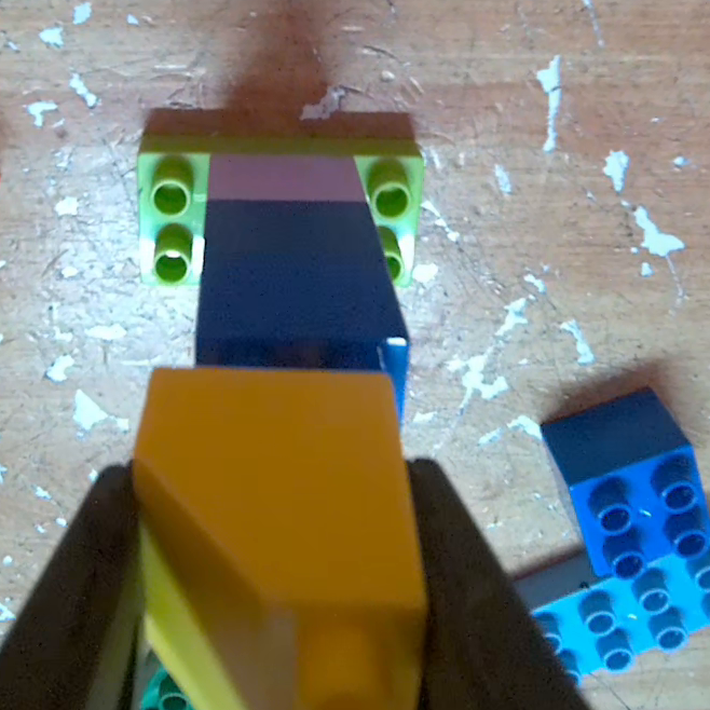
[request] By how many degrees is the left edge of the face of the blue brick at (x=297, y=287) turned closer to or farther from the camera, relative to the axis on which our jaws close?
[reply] 1 degree closer.
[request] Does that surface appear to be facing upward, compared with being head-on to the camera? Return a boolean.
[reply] True
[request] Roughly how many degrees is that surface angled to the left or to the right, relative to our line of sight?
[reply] 4 degrees right.
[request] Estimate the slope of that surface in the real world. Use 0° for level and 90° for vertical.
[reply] 89 degrees.
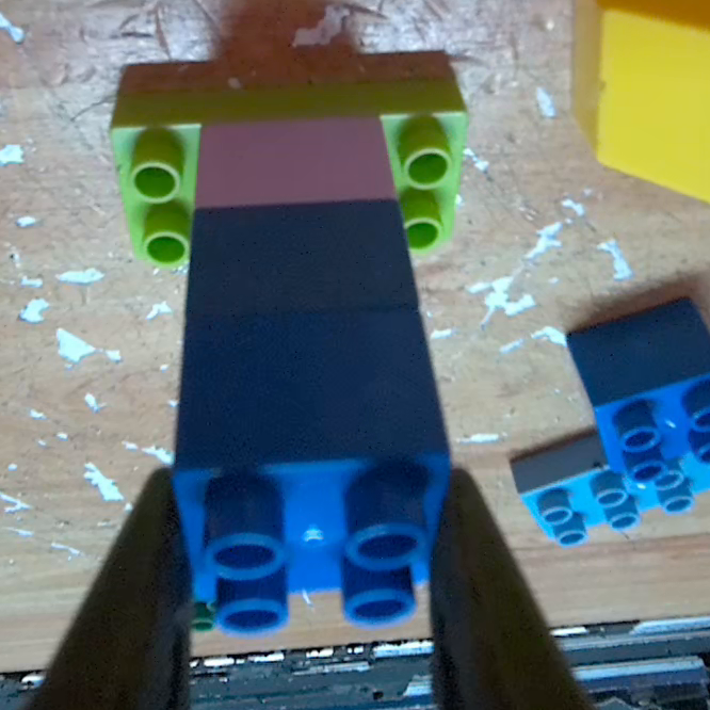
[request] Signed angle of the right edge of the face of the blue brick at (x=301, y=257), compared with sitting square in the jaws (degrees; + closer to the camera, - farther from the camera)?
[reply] 0
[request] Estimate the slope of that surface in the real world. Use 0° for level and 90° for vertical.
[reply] 90 degrees.
